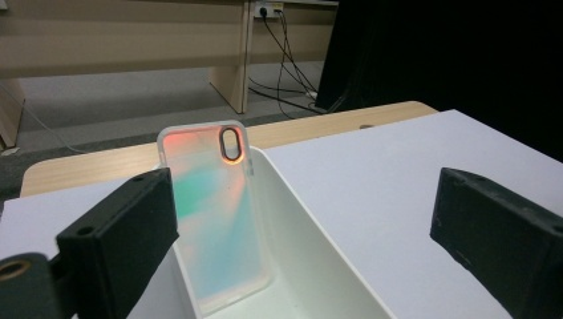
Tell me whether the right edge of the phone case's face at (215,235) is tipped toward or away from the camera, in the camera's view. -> away from the camera
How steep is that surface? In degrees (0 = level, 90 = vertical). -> 51 degrees
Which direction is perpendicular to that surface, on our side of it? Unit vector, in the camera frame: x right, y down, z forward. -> [0.52, -0.07, -0.85]
